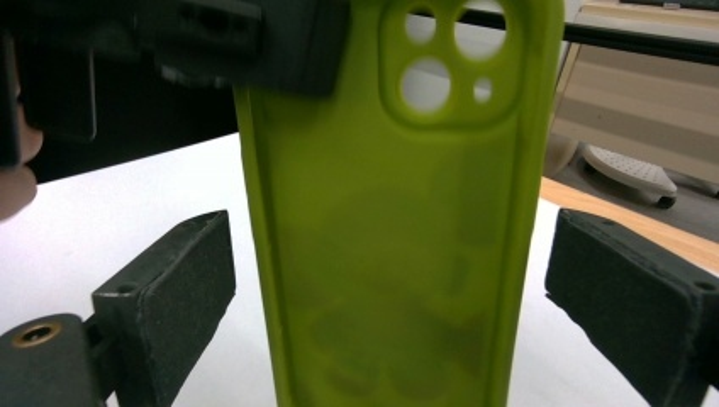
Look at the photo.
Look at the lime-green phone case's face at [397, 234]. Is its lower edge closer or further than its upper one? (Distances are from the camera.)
further
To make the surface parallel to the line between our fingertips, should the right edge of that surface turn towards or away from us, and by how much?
turn it away from us by 7°
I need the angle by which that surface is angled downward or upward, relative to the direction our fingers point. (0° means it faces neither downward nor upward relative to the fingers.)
down by 2°
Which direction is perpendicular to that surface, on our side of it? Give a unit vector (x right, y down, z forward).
(-0.12, 0.33, -0.94)
